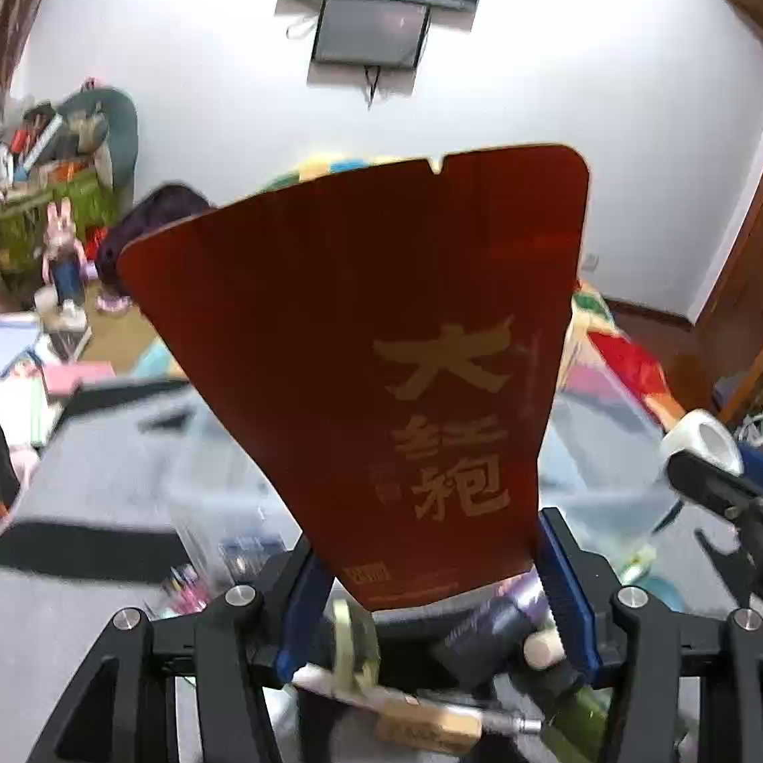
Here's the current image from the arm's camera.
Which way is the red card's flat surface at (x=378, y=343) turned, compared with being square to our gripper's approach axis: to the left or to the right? right
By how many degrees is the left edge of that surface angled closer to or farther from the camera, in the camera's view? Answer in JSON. {"direction": "closer", "degrees": 3}
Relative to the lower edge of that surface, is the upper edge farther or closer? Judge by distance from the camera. closer
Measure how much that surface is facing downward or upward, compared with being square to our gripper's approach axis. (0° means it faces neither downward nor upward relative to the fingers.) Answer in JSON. {"direction": "down", "degrees": 27}
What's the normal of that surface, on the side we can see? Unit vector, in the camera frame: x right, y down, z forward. (0.05, 0.61, -0.79)
